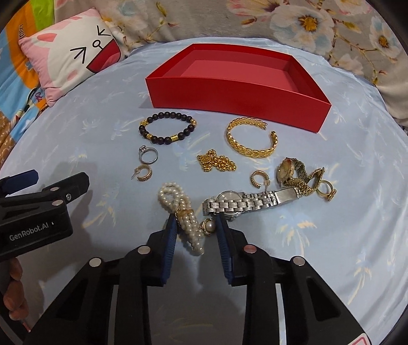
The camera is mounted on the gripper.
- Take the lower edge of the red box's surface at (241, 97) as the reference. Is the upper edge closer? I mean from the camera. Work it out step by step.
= Normal (right, down, forward): (-0.23, 0.81, -0.54)
Result: Yes
